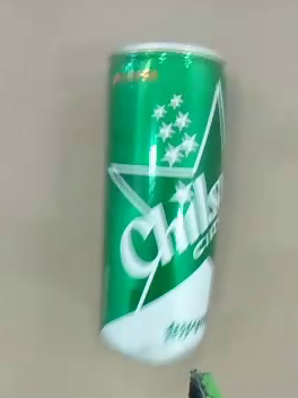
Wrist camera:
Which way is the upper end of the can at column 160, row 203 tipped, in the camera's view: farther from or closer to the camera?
Closer.
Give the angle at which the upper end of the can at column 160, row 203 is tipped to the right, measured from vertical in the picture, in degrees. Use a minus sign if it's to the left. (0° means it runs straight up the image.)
1
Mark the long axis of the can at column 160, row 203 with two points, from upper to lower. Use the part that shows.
column 158, row 43 and column 154, row 362
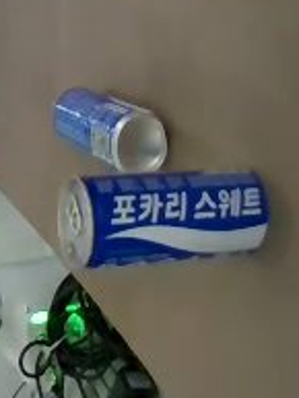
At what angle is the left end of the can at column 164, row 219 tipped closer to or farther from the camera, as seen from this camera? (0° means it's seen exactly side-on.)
Closer by 29 deg.
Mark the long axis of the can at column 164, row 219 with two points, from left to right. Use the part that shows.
column 58, row 225 and column 268, row 212
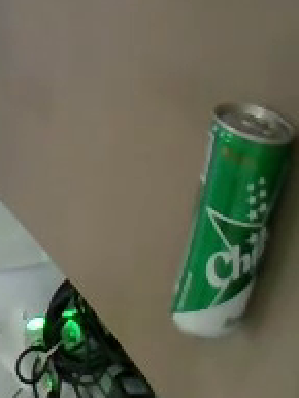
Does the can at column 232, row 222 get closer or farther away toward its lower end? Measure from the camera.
Farther away.
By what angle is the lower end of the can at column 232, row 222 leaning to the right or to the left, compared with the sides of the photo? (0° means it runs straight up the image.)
Left by 15 deg.
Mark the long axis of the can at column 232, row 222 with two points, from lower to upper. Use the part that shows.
column 196, row 336 and column 258, row 106
